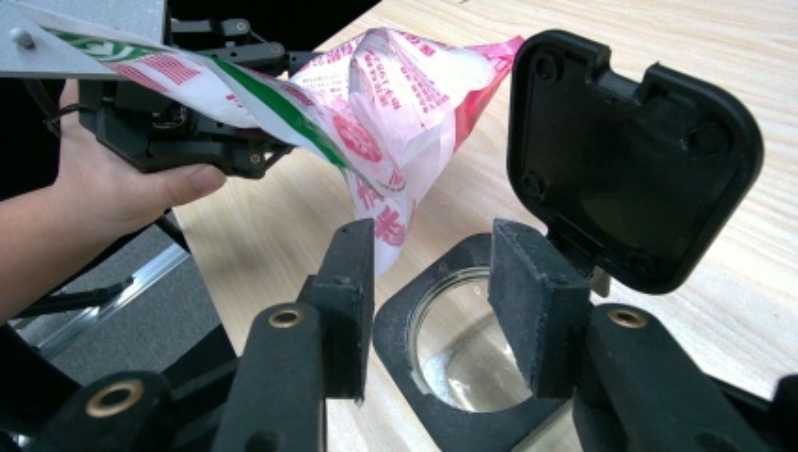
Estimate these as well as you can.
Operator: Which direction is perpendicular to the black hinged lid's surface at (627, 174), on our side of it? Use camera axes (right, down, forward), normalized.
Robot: x=-0.84, y=0.50, z=-0.24
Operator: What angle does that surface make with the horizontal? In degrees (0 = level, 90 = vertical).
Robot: 80°
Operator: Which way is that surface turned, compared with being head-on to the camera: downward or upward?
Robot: downward
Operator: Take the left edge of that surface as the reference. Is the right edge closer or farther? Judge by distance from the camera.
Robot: closer
